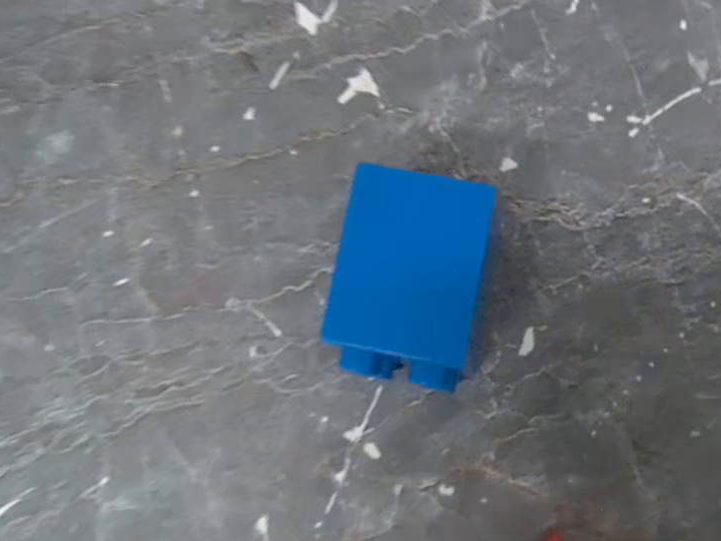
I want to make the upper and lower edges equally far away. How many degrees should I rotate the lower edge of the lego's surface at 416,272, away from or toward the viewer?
Turn it away from the viewer by 13°.
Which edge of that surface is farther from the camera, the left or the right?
The left edge.
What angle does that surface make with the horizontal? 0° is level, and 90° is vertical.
2°.
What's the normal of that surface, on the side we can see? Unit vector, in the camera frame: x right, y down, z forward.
(-0.22, -0.23, -0.95)
